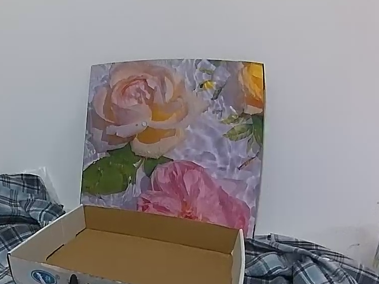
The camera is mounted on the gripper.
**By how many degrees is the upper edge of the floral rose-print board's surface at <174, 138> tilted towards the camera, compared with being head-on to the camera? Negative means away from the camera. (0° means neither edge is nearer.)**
-12

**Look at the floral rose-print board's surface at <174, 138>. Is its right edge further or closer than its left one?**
Closer.

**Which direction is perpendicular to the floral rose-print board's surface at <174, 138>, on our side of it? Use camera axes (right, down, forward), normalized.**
(-0.21, -0.20, -0.96)

